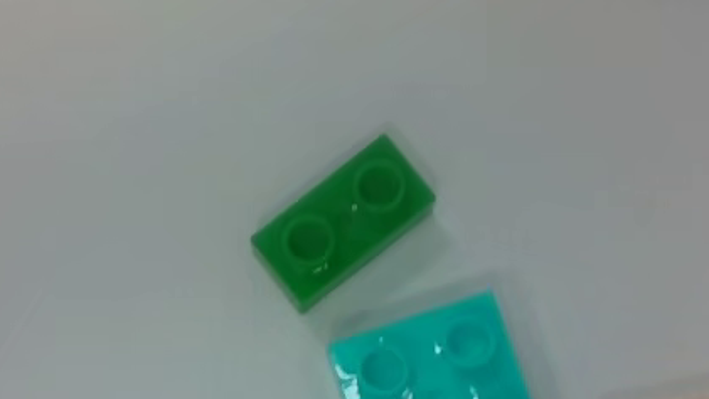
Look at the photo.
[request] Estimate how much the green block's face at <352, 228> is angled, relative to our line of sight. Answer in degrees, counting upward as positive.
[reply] 10
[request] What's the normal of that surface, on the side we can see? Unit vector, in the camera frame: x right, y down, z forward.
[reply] (0.10, -0.21, -0.97)
